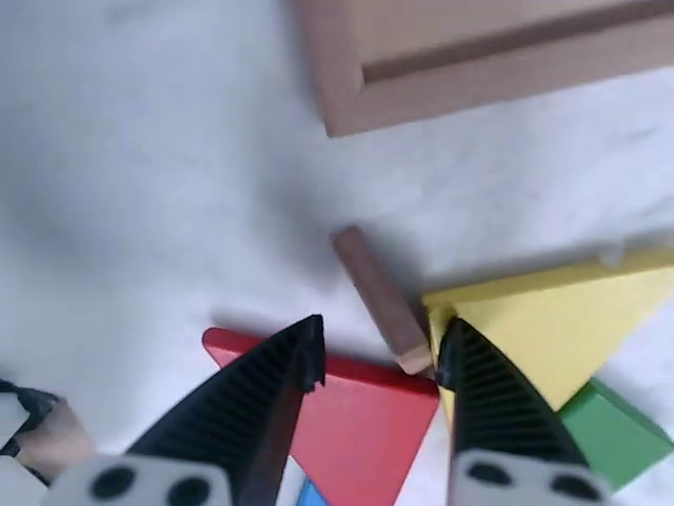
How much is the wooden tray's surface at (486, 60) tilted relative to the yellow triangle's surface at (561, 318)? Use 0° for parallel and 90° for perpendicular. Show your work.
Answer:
Normal (right, down, forward): [-0.05, 0.41, -0.91]
Other normal: [-0.06, 0.43, -0.90]
Result: 1 degree
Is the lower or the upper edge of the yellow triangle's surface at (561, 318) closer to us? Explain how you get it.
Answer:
Normal (right, down, forward): [-0.06, 0.43, -0.90]
Result: Upper
